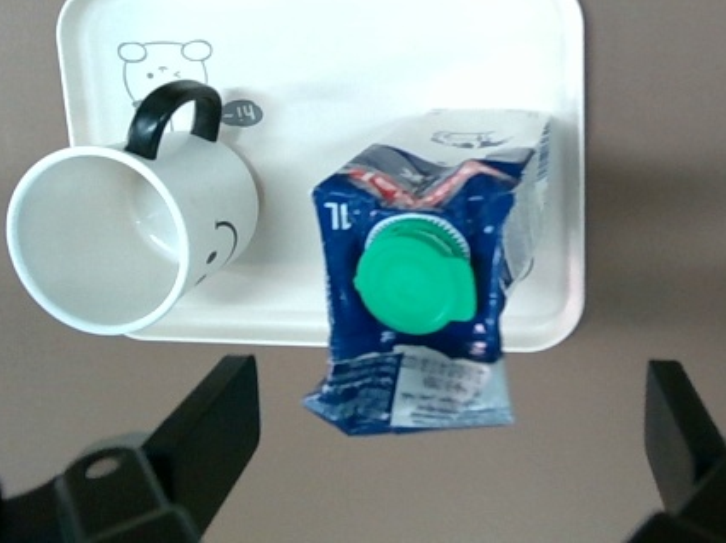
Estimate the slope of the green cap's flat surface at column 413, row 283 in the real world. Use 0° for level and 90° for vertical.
2 degrees.
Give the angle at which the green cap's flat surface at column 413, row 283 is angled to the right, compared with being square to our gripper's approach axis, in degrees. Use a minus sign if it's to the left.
-6
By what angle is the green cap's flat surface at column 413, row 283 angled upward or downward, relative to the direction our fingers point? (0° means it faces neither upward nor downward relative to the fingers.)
4 degrees downward.
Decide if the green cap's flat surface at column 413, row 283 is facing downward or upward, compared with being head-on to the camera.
Downward.
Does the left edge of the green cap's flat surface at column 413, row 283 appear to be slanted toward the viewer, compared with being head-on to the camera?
No.
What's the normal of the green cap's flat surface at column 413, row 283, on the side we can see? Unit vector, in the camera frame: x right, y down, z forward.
[-0.28, 0.37, -0.88]
